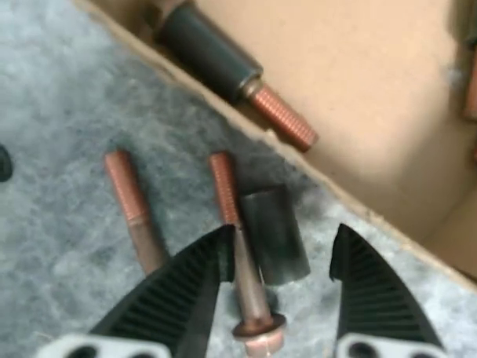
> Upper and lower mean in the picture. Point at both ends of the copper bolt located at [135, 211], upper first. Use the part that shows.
[112, 151] and [157, 270]
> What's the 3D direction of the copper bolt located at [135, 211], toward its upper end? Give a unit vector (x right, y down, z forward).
(-0.36, -0.93, 0.05)
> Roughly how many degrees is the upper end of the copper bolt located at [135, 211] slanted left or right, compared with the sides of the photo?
Left by 21°
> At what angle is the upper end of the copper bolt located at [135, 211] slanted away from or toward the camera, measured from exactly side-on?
Away by 4°
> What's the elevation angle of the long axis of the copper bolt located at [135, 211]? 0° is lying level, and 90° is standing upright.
0°
